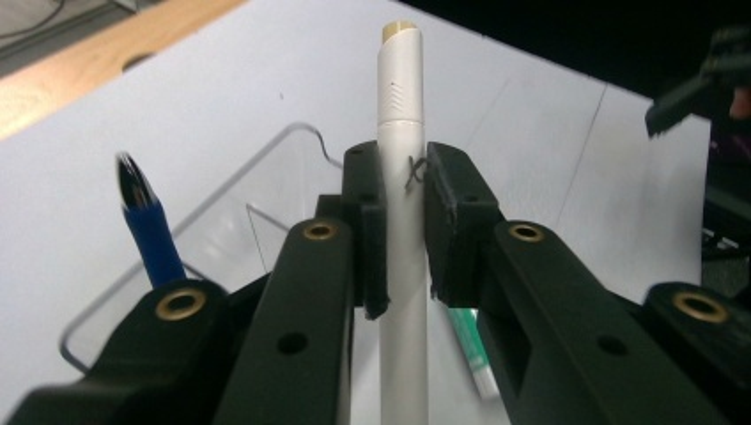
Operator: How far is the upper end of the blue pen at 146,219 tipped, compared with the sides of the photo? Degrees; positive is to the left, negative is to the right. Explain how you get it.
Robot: Ends: upper 122,152; lower 169,283
Result: 20
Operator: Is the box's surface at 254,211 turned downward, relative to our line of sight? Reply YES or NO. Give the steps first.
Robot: Normal (right, down, forward): [0.10, -0.57, -0.82]
Result: NO
